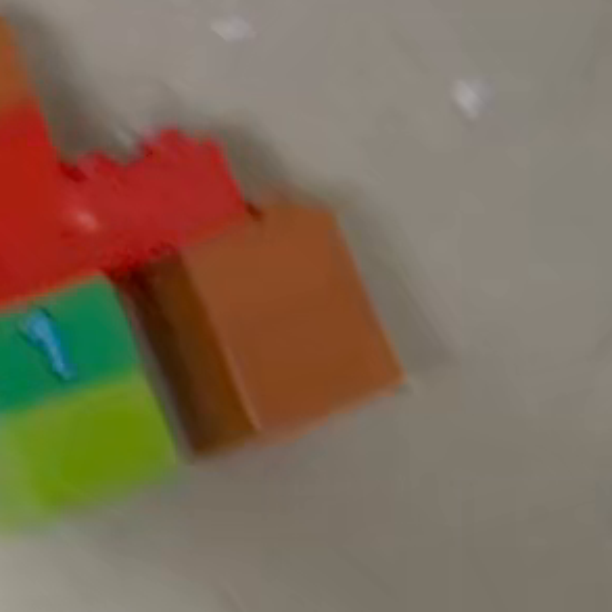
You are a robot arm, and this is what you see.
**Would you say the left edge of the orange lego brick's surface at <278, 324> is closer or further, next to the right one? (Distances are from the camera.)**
Closer.

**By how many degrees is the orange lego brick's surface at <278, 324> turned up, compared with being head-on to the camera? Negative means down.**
15

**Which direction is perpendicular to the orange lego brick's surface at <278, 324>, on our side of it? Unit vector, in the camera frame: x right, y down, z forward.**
x=0.42, y=-0.25, z=-0.87

